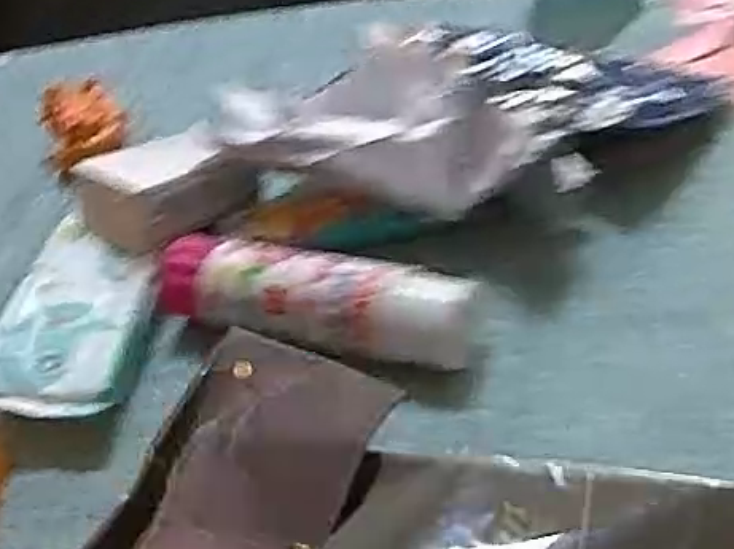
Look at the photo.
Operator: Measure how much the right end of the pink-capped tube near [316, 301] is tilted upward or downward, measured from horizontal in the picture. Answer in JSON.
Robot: {"direction": "down", "degrees": 12}
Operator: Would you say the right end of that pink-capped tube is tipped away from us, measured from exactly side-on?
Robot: no
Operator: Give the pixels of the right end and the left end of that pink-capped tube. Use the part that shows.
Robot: [478, 336] and [155, 266]
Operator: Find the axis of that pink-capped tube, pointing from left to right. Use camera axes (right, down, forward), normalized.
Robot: [0.88, 0.18, -0.44]
